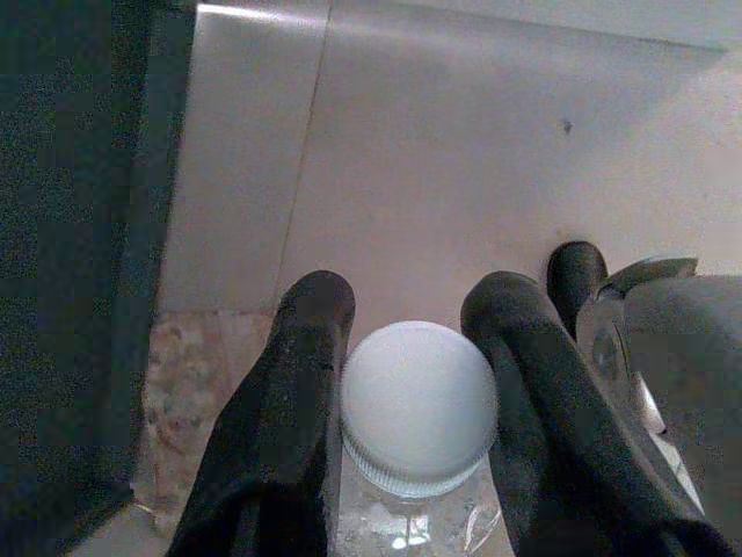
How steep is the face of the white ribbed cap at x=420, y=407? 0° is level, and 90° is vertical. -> 39 deg.
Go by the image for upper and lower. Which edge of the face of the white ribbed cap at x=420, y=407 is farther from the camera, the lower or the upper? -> Upper.
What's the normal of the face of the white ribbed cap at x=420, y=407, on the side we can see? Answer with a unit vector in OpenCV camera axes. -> (0.06, -0.51, -0.86)
